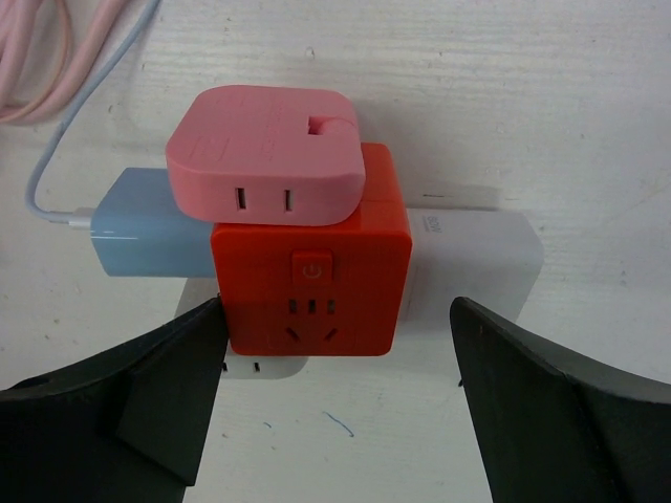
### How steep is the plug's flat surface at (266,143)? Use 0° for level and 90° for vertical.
68 degrees

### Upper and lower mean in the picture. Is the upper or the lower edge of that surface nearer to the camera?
the lower edge

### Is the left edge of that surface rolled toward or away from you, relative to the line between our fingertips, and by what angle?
toward me by 4 degrees

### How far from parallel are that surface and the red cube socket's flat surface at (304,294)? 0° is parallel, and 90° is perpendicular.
85 degrees

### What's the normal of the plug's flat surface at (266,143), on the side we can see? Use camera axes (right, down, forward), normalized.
[0.05, -0.74, -0.68]

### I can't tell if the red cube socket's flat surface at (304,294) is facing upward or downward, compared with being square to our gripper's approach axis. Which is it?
upward

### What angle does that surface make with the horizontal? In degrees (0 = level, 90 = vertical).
20 degrees

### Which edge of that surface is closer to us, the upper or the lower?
the upper edge

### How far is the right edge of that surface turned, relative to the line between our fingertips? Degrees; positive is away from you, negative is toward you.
1

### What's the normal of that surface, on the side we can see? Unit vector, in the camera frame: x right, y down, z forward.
[0.00, 0.62, -0.79]

